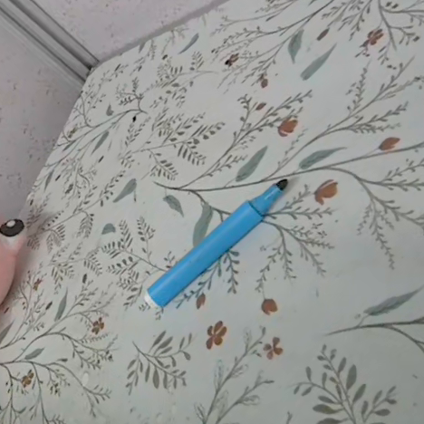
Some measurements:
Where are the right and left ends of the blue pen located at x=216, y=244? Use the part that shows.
x=287, y=181 and x=149, y=304
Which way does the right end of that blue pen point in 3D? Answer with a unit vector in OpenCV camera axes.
(0.73, -0.65, -0.22)
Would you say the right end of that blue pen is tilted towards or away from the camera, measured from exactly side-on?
Towards.
